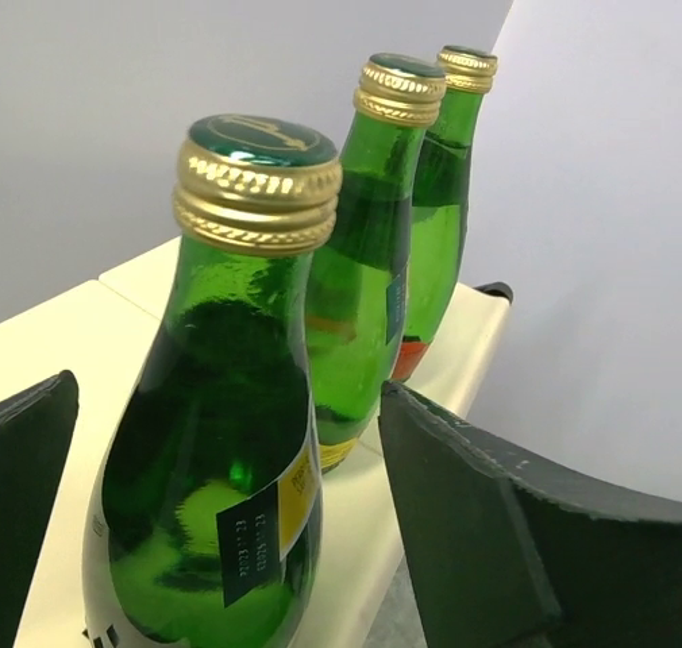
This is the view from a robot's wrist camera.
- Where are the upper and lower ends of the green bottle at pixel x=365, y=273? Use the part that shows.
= x=396, y=54 and x=336, y=473
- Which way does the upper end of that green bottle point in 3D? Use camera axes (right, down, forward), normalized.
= [0.12, -0.90, -0.41]
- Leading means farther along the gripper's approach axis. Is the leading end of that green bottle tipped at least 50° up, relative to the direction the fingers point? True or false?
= True.
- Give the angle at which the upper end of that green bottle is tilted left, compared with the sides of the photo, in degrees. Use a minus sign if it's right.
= -8
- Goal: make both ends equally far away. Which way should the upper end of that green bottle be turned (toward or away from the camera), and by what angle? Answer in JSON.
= {"turn": "away", "degrees": 22}
